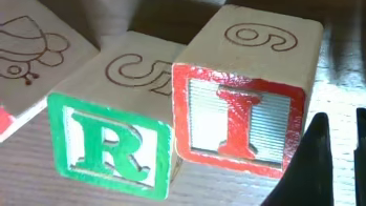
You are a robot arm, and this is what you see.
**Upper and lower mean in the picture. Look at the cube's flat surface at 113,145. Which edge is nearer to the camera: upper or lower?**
the upper edge

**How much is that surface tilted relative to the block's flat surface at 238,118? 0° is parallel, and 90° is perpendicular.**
3°

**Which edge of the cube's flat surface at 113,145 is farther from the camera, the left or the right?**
the left edge

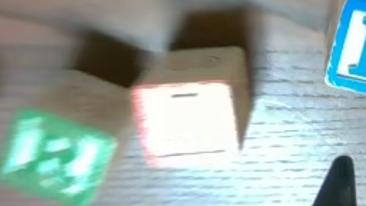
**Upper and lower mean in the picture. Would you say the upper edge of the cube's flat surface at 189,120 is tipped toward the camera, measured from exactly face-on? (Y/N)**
Y

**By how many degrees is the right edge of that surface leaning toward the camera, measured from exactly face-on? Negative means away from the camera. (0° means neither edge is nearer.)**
15

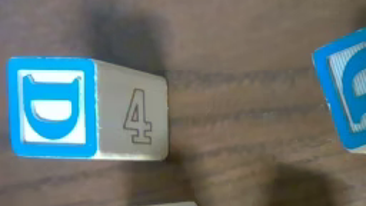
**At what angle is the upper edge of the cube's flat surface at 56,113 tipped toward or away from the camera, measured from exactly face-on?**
5° away from the camera

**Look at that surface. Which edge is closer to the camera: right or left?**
the right edge

